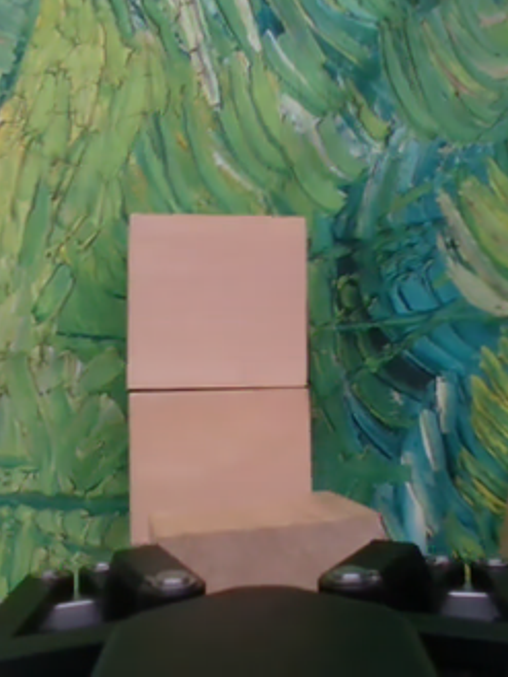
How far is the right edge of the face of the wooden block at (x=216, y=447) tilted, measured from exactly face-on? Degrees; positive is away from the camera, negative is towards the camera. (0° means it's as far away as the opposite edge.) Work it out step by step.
Normal (right, down, forward): [0.09, -0.07, -0.99]
Result: 3
